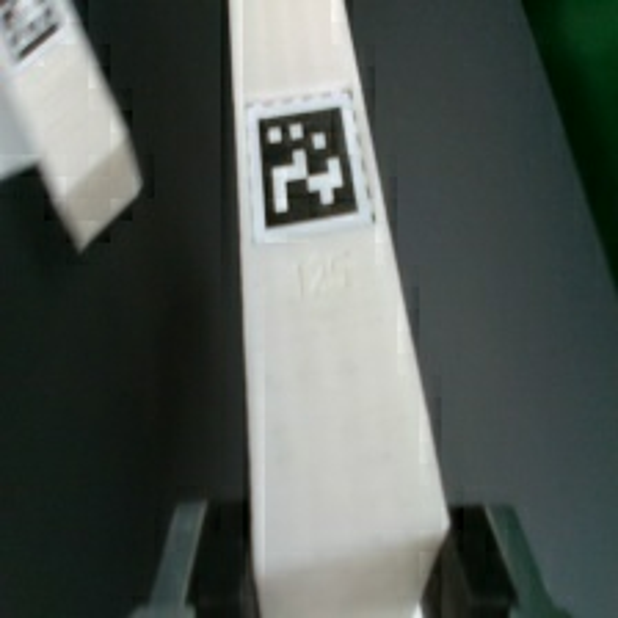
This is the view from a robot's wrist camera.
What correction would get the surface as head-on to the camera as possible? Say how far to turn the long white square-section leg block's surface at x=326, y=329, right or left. turn it left by 3 degrees
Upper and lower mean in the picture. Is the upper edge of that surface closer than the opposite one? no
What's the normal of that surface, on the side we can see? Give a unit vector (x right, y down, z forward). x=0.01, y=-0.55, z=-0.84
